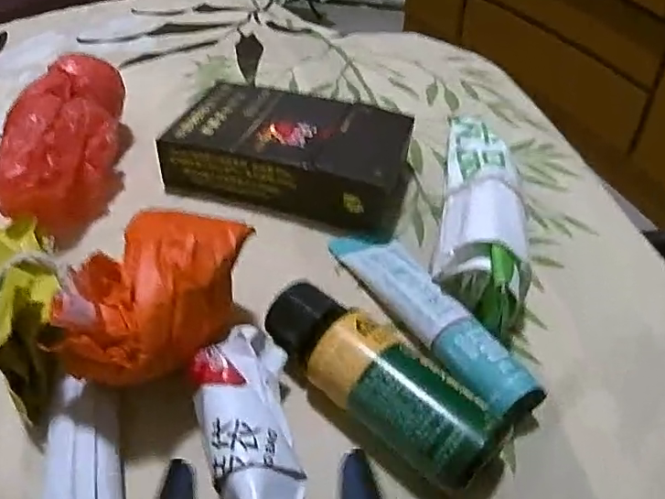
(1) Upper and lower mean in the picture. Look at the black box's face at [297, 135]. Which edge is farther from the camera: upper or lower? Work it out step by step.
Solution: Normal (right, down, forward): (0.05, -0.73, -0.68)
Result: upper
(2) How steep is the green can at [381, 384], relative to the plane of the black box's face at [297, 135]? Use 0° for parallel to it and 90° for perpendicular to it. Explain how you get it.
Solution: Ends: right [483, 471]; left [276, 297]
Axis, left to right (right, down, forward): (0.71, 0.50, -0.50)
Other normal: (0.05, -0.73, -0.68)
Result: 1 deg
